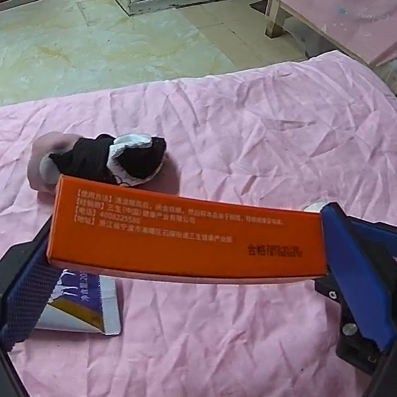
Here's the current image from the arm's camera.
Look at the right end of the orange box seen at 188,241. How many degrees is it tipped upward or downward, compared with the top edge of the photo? 6° down
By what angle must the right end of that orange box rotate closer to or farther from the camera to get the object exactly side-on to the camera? turn it 20° closer to the camera
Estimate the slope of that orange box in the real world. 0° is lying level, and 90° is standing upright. 15°
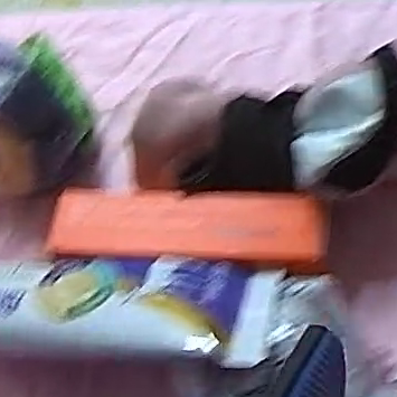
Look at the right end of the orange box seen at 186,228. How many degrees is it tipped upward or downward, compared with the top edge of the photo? 2° down
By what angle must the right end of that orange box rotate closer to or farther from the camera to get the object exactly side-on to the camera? turn it 15° farther from the camera
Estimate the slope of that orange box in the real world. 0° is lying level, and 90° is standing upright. 0°
